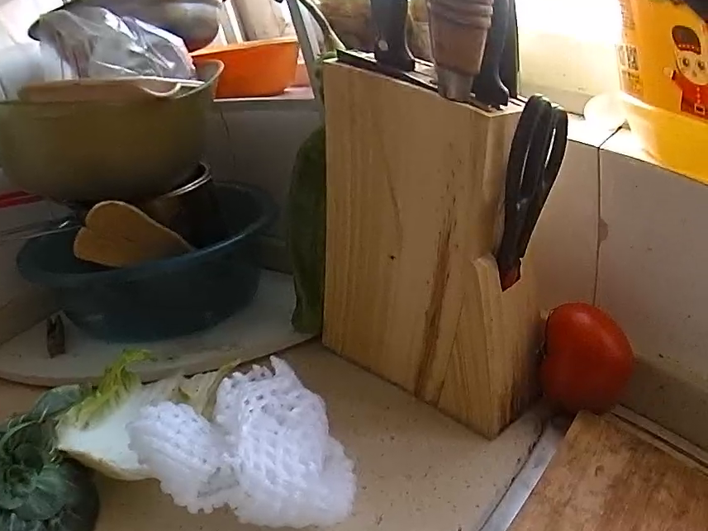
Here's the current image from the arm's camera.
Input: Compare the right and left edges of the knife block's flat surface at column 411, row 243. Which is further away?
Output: left
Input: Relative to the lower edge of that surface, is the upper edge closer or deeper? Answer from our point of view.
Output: closer
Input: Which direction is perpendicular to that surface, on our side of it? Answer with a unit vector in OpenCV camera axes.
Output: x=-0.66, y=0.33, z=-0.68
